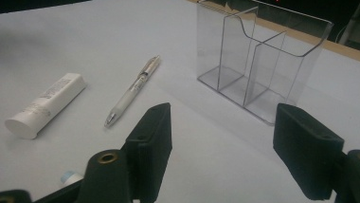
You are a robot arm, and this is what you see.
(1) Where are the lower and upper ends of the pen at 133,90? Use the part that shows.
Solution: 105,126 and 159,56
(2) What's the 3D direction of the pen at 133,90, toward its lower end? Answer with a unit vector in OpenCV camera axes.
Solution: [-0.29, 0.64, -0.71]
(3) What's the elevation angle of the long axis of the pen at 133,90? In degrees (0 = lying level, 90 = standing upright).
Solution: 0°
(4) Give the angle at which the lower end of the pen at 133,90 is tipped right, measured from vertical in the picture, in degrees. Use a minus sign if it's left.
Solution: -37
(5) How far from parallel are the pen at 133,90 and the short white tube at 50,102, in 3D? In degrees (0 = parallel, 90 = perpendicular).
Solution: 7°
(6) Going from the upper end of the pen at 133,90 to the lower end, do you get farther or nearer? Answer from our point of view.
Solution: nearer
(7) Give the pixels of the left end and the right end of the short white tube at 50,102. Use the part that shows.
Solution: 15,134 and 81,75
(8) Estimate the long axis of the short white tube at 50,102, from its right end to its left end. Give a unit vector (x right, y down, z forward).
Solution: [-0.20, 0.60, -0.77]
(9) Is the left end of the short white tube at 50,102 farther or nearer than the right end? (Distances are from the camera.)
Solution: nearer
